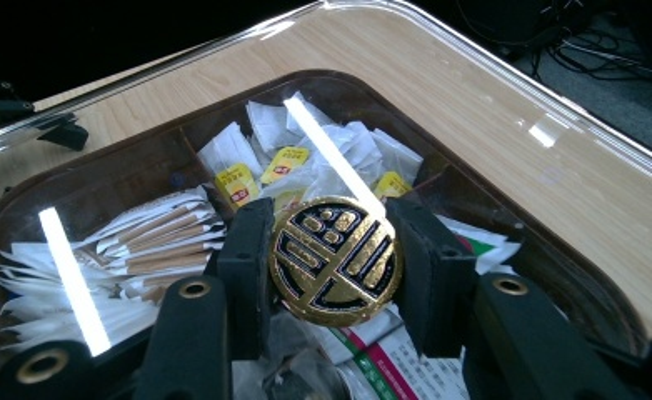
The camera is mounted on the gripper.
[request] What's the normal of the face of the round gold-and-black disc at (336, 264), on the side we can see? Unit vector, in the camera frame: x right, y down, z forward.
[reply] [-0.04, -0.55, -0.83]
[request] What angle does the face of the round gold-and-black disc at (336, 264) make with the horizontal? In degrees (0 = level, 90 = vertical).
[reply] 5°.
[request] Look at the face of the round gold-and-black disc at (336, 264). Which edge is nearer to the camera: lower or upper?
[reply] Lower.
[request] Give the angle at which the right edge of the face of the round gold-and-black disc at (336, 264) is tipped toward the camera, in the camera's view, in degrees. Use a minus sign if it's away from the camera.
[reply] 1
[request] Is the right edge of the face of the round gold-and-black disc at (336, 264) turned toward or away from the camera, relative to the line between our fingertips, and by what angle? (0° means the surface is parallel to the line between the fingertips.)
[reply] 6° toward.
